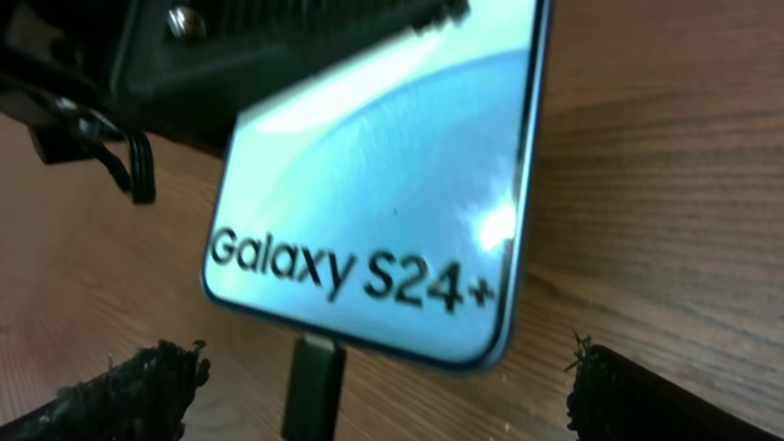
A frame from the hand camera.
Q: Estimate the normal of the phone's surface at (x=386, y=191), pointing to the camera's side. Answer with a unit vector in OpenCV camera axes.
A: [-0.42, -0.19, -0.89]
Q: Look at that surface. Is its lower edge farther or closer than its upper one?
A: Closer.
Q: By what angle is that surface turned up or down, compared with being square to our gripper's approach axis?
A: 37 degrees up.
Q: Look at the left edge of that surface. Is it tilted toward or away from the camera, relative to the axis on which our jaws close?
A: Away.
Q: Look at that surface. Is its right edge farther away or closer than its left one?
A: Closer.
